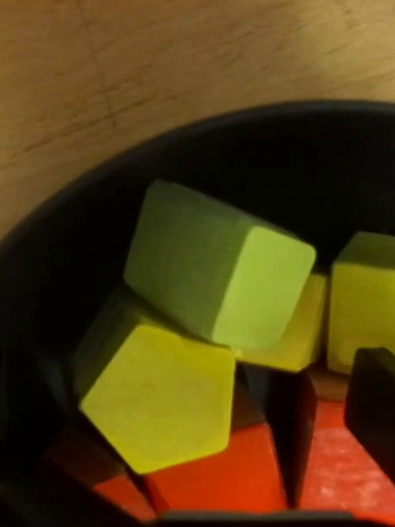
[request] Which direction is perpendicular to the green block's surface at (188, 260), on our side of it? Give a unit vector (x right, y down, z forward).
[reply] x=-0.65, y=-0.07, z=-0.76
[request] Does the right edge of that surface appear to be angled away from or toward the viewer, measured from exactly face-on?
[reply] Toward the viewer
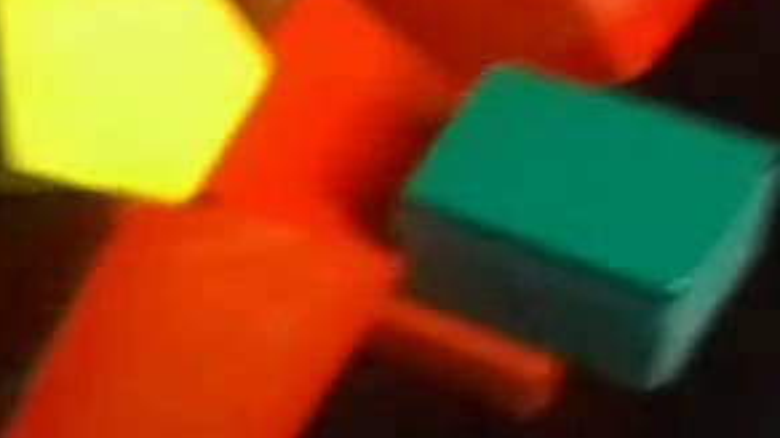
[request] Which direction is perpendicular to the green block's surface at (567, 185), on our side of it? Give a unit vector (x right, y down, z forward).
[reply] x=-0.09, y=-0.42, z=-0.90
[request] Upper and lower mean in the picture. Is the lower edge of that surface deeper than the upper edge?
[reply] No
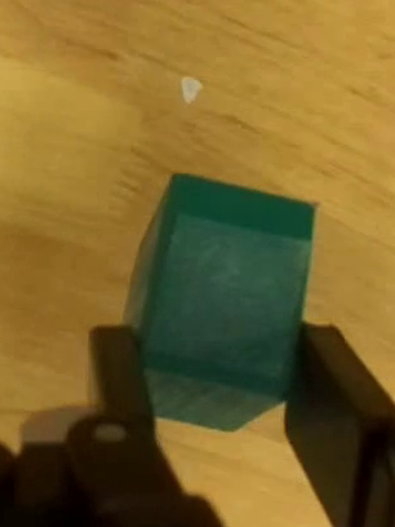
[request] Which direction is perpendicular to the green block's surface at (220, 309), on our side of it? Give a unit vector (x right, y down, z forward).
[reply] x=0.19, y=-0.20, z=-0.96
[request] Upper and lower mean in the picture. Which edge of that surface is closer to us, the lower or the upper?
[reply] The lower edge
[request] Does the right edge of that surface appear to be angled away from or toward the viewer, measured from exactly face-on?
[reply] Away from the viewer
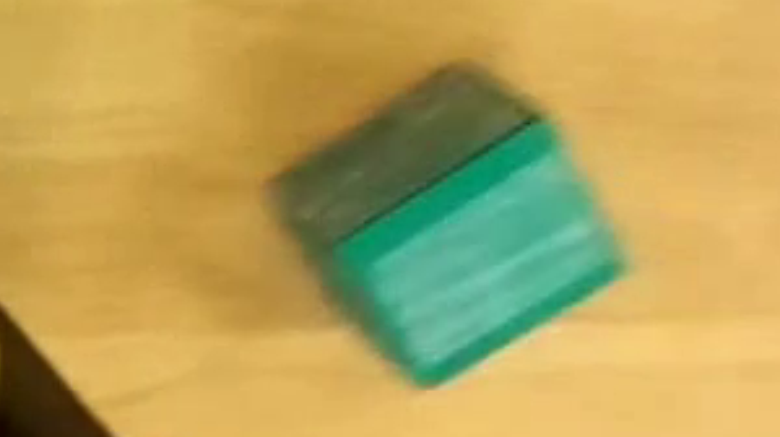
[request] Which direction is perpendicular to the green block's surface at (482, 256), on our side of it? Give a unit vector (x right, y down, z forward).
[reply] x=0.45, y=0.38, z=-0.81
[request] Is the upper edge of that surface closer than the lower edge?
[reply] Yes
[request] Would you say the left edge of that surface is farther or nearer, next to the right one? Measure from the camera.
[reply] Nearer
